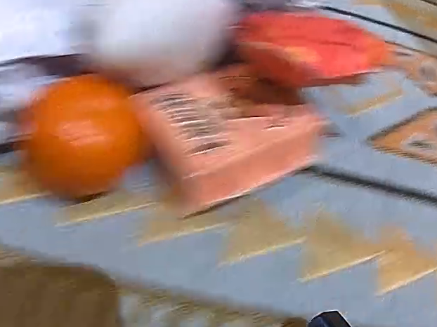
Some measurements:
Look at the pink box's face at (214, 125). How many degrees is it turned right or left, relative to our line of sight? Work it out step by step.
Normal (right, down, forward): x=0.18, y=-0.61, z=-0.77
Result: 13° right.
